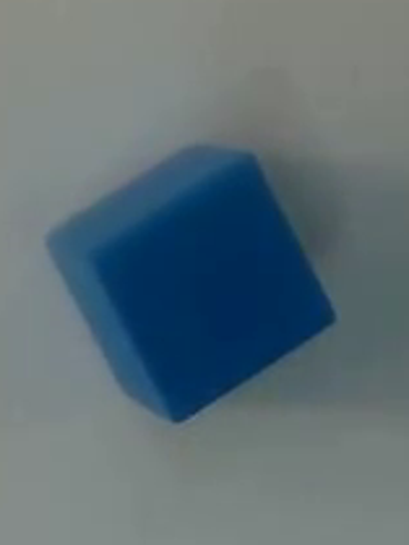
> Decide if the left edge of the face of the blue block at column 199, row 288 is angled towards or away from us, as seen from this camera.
towards us
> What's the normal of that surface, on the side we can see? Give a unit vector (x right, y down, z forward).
(0.29, 0.04, -0.96)
